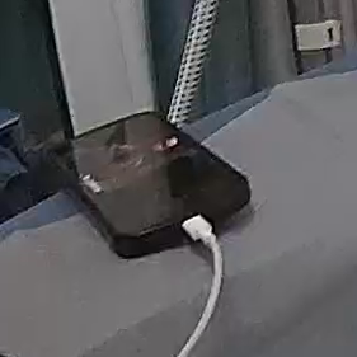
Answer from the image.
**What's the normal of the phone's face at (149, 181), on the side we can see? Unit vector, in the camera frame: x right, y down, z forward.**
x=-0.20, y=-0.89, z=-0.41

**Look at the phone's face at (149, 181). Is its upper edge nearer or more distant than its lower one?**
More distant

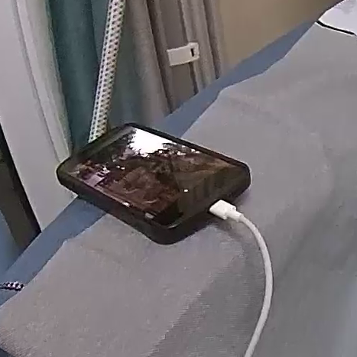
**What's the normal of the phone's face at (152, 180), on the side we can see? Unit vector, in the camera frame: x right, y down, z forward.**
x=-0.22, y=-0.83, z=-0.51

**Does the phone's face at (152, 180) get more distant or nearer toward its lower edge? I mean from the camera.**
Nearer

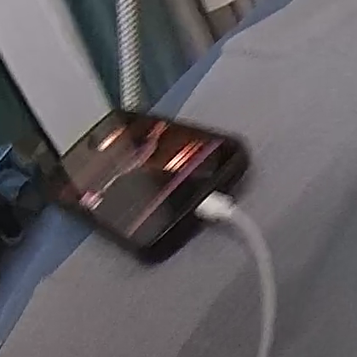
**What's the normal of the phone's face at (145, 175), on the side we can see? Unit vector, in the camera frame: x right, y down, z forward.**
x=-0.46, y=-0.73, z=-0.50

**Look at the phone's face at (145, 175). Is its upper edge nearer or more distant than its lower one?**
More distant

